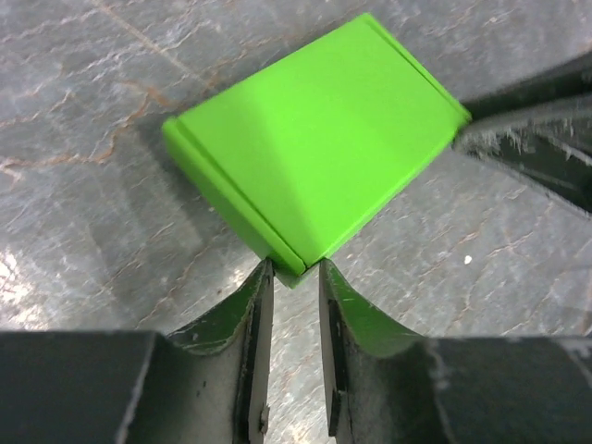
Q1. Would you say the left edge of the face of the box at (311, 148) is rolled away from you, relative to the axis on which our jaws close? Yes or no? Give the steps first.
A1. Normal (right, down, forward): (0.24, -0.30, -0.92)
Line between the fingertips: (1.00, -0.01, -0.01)
Result: No

